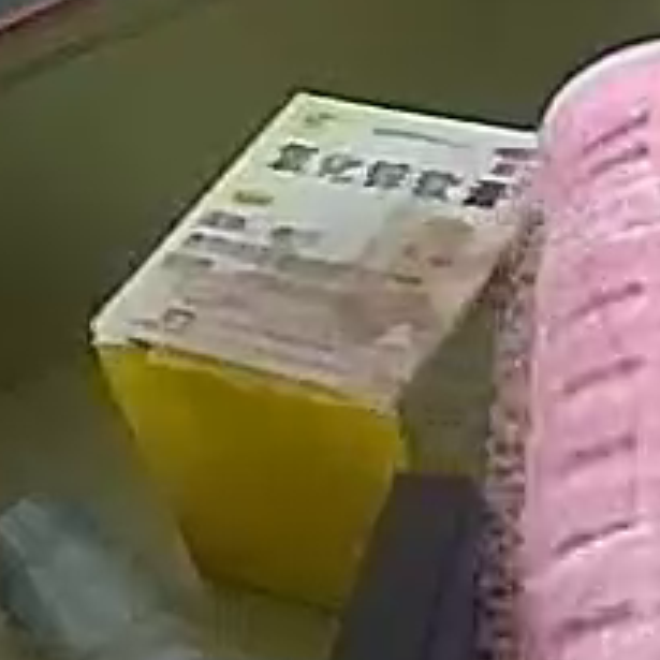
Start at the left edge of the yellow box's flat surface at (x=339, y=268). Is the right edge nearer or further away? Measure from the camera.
nearer

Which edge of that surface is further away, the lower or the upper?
upper

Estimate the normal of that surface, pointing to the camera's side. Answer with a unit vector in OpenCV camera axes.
[-0.24, -0.72, -0.65]

